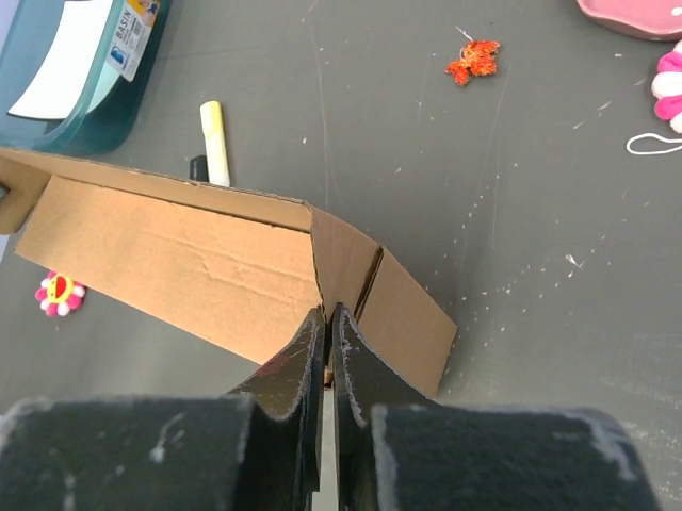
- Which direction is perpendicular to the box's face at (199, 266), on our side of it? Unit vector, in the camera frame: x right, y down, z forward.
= (-0.40, -0.31, -0.86)
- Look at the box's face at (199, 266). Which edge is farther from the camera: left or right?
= The left edge.
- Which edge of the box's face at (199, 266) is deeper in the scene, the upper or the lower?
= The upper edge.
